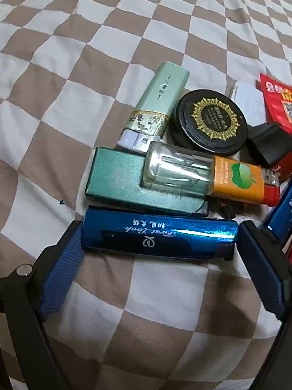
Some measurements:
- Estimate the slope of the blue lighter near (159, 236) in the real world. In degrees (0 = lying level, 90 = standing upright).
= 5 degrees
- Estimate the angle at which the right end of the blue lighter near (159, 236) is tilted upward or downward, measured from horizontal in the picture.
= 5 degrees down
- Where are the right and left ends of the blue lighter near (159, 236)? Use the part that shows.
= (237, 240) and (82, 226)
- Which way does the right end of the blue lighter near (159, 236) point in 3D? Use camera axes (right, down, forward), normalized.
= (0.99, 0.11, 0.02)
